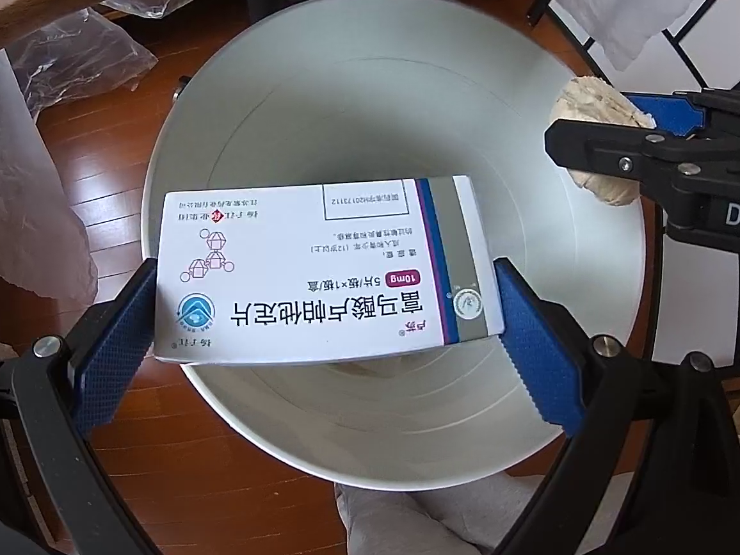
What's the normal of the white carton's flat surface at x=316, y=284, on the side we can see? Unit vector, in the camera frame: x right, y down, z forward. (0.12, -0.24, -0.96)
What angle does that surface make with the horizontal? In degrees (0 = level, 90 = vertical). 6°
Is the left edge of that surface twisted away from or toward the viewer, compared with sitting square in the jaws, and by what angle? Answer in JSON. {"direction": "none", "degrees": 0}
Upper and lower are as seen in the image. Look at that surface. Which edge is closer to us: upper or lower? lower
